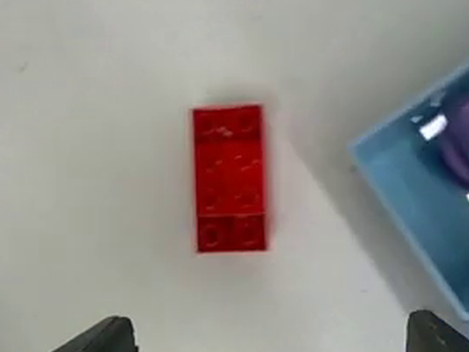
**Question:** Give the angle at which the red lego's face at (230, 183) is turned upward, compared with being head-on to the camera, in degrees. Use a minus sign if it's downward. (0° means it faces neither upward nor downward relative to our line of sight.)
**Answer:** 3

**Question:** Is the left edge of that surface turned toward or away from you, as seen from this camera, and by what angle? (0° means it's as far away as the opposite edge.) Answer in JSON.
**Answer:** {"direction": "away", "degrees": 8}

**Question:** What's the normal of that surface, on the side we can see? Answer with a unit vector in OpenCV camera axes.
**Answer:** (-0.13, -0.07, -0.99)

